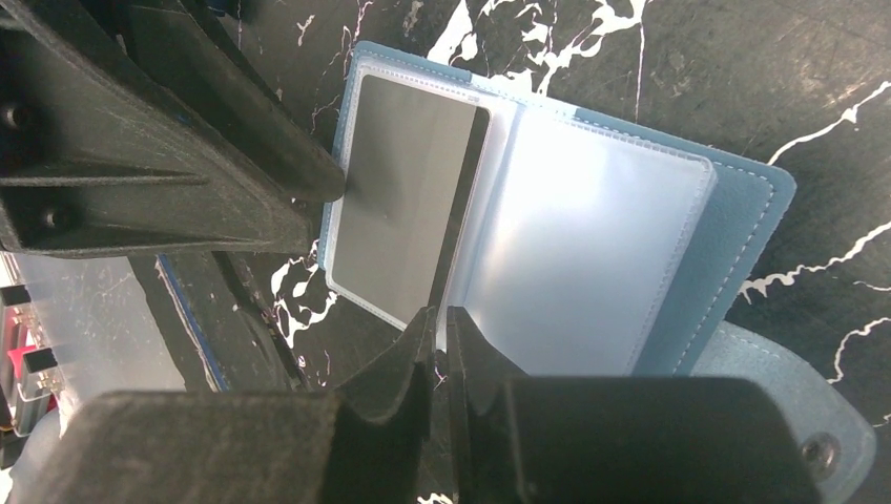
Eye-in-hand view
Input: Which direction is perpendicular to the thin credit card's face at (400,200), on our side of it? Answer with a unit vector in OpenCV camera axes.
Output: (-0.51, 0.23, -0.83)
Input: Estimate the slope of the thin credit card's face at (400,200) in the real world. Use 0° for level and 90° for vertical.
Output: 7°.
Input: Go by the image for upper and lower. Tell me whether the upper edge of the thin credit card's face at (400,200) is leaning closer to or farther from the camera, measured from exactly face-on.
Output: Closer.
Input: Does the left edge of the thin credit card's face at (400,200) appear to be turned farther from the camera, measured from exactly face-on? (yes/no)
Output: Yes.
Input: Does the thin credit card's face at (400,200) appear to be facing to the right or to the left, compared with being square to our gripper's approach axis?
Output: Left.
